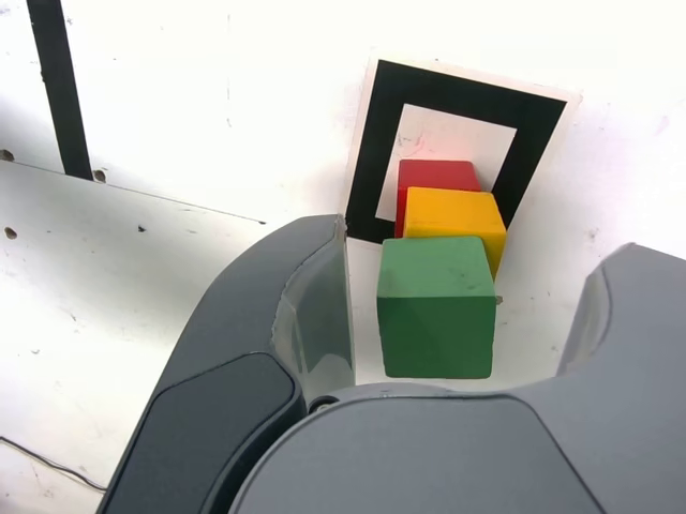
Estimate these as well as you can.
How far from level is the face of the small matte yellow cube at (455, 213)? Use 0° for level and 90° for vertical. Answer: 88 deg
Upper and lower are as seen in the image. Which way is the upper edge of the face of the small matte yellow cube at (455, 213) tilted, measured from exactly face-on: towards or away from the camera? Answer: Away
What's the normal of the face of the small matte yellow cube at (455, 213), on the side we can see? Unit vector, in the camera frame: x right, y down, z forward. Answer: (-0.01, -0.82, -0.57)
